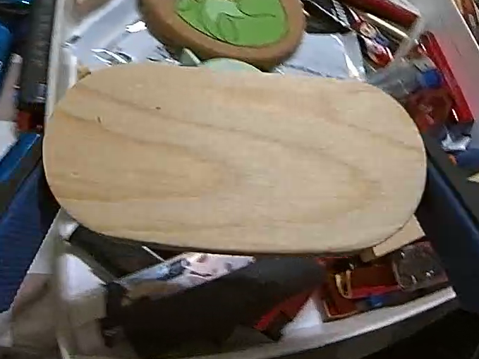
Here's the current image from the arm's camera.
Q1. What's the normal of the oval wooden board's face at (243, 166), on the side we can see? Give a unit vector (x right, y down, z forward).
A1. [0.08, -0.23, -0.97]

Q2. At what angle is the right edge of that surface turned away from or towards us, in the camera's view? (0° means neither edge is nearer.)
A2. Away by 5°

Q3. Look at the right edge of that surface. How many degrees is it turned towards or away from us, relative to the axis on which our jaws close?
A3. Away by 3°

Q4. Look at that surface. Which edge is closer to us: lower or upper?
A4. Lower

